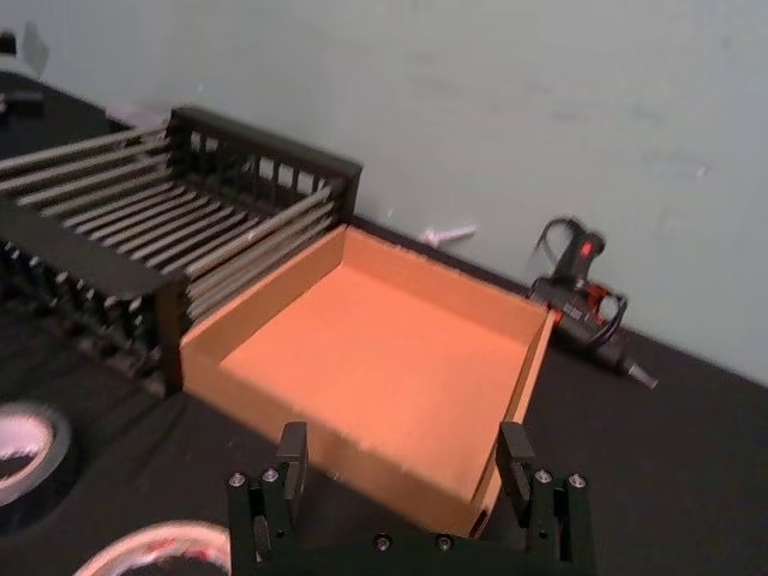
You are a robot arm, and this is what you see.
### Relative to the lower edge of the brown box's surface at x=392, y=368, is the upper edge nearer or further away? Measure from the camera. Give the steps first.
Normal (right, down, forward): (0.17, -0.81, -0.56)
Result: further away

